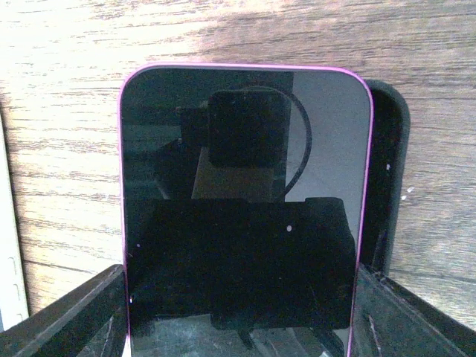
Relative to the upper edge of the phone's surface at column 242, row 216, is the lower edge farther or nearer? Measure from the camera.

farther

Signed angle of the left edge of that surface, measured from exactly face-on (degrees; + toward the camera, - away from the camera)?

0

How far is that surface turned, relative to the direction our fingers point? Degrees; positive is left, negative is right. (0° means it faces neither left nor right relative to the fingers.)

1

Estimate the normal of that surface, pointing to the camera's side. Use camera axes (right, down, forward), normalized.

[-0.02, 0.13, -0.99]

